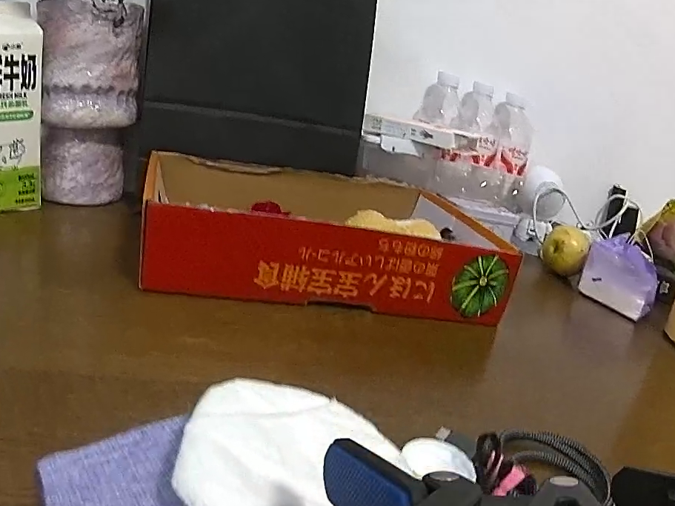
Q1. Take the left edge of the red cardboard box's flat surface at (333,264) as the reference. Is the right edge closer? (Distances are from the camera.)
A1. nope

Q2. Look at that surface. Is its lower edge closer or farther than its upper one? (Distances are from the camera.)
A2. farther

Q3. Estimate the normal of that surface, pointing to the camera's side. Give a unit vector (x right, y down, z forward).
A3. [0.26, 0.37, -0.89]

